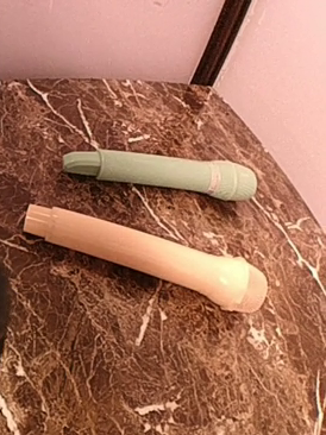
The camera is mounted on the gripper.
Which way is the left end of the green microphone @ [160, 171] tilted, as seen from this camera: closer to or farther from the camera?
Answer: Closer to the camera.
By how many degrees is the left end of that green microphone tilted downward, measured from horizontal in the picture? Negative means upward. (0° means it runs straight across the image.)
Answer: -7
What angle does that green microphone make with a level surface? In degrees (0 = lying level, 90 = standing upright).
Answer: 5°.
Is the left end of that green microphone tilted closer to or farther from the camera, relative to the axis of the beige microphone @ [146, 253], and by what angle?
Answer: 13° closer to the camera.
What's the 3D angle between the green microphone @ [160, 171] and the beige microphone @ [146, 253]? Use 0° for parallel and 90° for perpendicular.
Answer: 17°.
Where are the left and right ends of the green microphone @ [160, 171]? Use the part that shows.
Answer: [63, 162] and [256, 185]
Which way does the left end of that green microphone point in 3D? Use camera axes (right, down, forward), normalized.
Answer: [-0.90, -0.06, -0.44]
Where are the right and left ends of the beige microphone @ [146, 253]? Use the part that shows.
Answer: [265, 294] and [25, 218]
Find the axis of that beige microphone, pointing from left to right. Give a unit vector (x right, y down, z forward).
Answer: [0.93, 0.28, 0.24]
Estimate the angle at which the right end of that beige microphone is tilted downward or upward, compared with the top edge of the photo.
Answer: 18° downward.
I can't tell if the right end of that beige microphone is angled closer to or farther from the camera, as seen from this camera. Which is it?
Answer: Farther from the camera.
